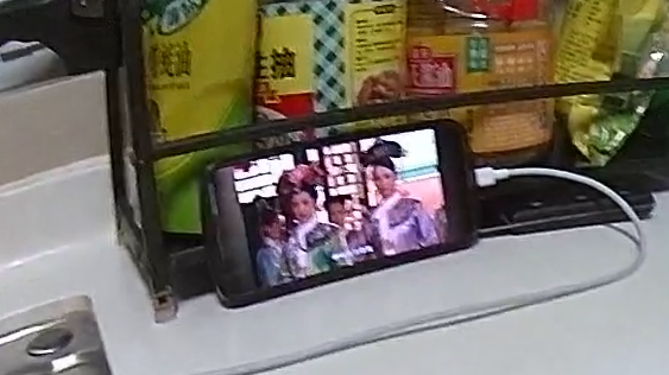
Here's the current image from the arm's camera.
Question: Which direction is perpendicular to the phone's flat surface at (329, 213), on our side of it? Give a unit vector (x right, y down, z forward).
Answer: [0.29, -0.07, -0.95]

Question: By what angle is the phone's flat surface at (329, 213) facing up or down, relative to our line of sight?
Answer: up by 3°

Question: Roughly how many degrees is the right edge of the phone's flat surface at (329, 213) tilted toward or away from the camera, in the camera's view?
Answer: away by 17°

